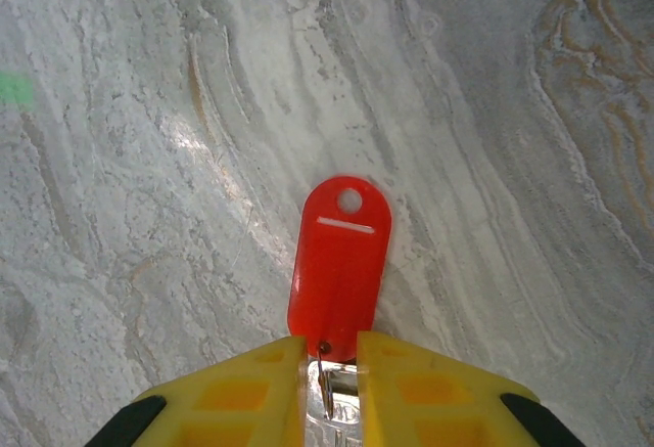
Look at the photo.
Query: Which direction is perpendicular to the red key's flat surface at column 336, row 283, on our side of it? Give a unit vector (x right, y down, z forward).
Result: [-0.22, 0.22, -0.95]
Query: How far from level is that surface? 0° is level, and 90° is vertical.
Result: 1 degree
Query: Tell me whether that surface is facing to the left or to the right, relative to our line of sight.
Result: To the left
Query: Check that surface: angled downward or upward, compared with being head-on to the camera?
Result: Downward
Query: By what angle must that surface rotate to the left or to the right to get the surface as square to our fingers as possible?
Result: Turn it 13 degrees to the right
